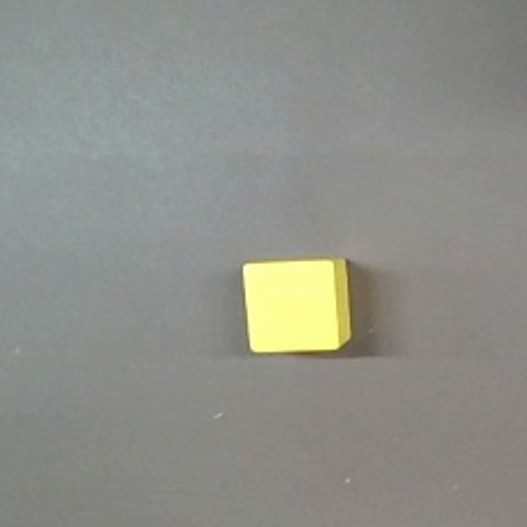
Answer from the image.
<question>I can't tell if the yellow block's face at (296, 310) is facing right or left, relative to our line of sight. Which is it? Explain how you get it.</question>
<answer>Normal (right, down, forward): (-0.25, -0.02, -0.97)
Result: left</answer>
